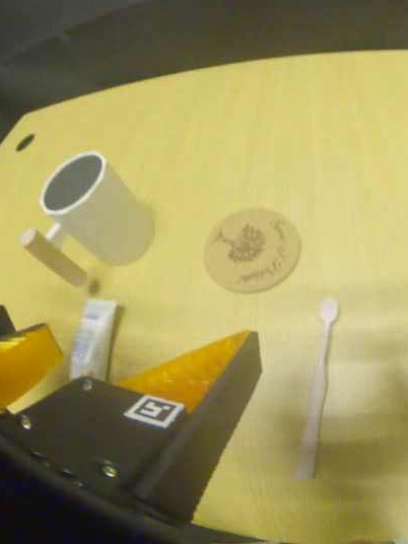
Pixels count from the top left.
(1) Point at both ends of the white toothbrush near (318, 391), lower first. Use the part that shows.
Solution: (303, 479) and (332, 298)
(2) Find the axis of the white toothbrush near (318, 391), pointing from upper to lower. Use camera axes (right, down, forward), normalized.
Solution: x=-0.30, y=0.89, z=-0.34
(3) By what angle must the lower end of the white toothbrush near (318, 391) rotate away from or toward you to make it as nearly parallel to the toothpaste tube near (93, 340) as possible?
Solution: turn it 2 degrees toward me
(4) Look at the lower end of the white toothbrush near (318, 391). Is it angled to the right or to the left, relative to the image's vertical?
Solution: left
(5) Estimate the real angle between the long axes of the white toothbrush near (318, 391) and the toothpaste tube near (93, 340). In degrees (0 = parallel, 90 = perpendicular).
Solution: 8 degrees
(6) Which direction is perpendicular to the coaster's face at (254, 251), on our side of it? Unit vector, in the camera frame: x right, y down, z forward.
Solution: x=-0.37, y=-0.42, z=-0.83
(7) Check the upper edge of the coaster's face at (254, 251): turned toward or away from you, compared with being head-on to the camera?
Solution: away
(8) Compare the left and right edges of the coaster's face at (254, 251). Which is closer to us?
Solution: right
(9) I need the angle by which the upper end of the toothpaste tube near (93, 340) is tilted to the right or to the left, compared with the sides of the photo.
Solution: 11 degrees right
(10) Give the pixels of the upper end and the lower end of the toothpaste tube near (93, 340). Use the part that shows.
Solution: (103, 297) and (86, 384)
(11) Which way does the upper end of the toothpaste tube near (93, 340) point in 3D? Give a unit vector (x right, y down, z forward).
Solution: x=0.18, y=-0.89, z=0.42
